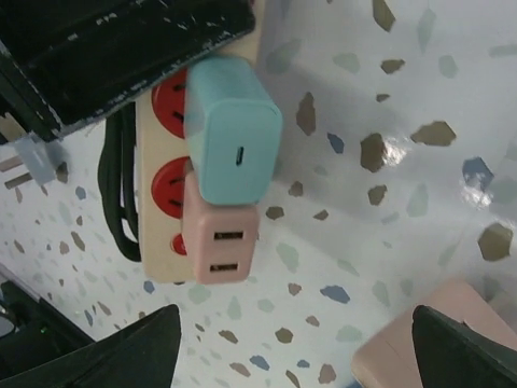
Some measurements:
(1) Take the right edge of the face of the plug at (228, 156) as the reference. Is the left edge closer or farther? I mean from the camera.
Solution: closer
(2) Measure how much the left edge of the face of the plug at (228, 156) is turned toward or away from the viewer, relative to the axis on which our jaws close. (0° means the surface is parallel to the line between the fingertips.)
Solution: 18 deg toward
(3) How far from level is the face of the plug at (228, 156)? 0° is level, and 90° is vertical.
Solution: 52 deg
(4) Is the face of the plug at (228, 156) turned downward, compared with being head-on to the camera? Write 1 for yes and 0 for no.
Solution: 1
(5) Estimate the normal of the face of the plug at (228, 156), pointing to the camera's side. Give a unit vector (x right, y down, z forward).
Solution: [0.23, 0.54, -0.81]
